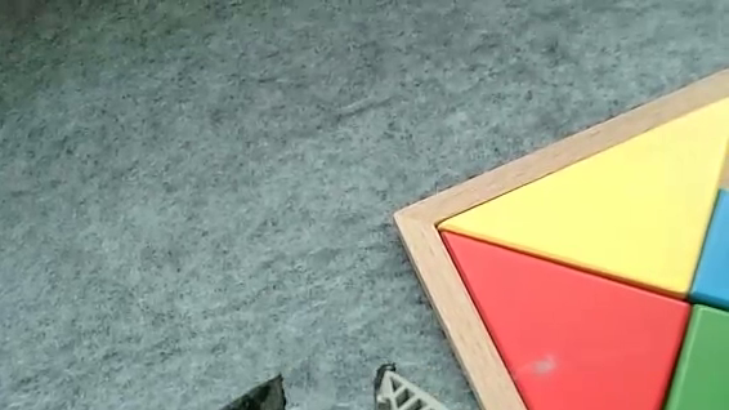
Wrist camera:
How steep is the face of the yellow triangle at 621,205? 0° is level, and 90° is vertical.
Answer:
1°
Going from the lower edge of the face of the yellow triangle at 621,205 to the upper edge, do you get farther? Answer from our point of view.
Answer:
Yes
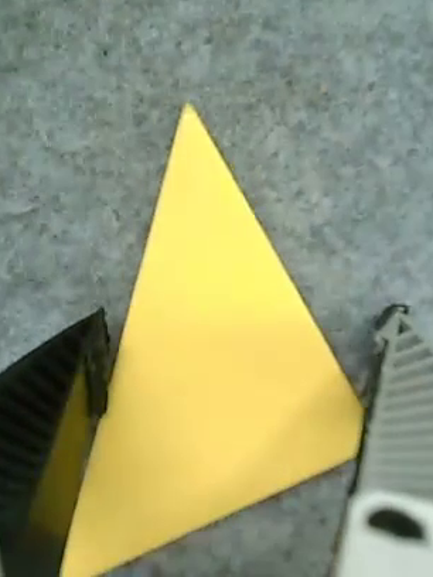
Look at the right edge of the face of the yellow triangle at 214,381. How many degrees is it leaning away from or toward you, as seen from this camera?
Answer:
Toward by 1°
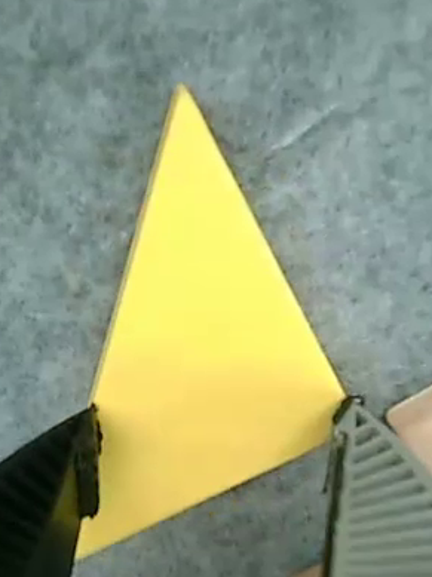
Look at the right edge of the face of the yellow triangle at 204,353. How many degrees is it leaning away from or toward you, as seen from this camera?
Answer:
Away by 2°
